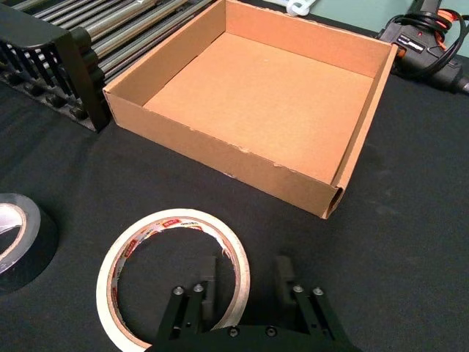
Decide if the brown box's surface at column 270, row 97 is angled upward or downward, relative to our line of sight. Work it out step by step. Normal (right, down, forward): x=0.02, y=-0.60, z=-0.80
Result: Up.
